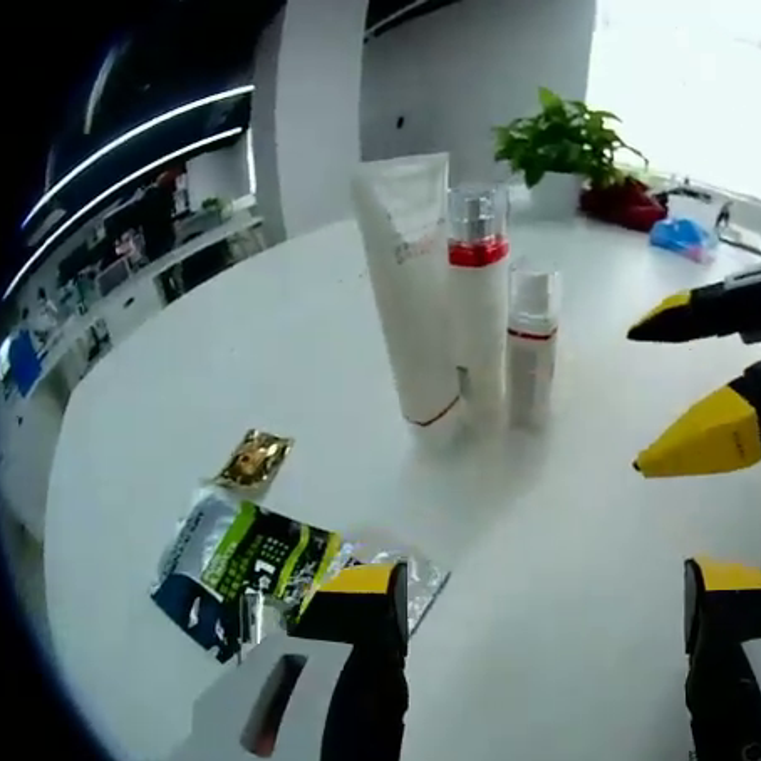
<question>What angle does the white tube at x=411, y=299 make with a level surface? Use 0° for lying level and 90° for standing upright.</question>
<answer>89°</answer>
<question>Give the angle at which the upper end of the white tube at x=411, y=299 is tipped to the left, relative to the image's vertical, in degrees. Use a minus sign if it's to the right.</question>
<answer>8</answer>
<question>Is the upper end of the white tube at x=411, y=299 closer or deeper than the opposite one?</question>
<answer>Closer</answer>
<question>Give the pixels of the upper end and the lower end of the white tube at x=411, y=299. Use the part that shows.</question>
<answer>x=399, y=157 and x=437, y=442</answer>
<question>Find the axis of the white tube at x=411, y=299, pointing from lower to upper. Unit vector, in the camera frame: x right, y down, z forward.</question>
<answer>[-0.23, -0.79, -0.56]</answer>
